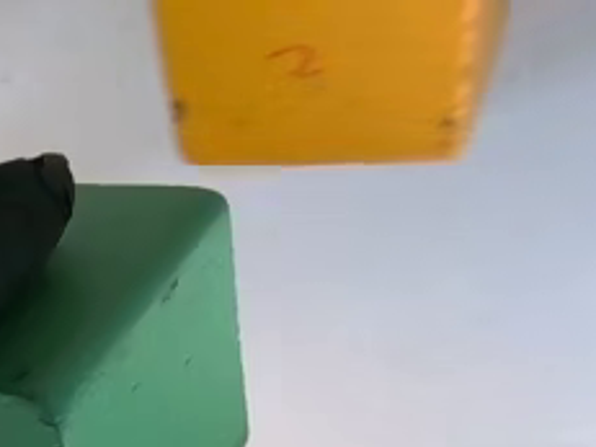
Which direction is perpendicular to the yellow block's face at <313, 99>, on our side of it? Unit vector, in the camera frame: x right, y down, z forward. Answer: [-0.20, 0.74, -0.65]
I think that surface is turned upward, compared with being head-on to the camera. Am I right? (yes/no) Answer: No
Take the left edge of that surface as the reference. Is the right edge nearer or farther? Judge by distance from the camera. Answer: Nearer
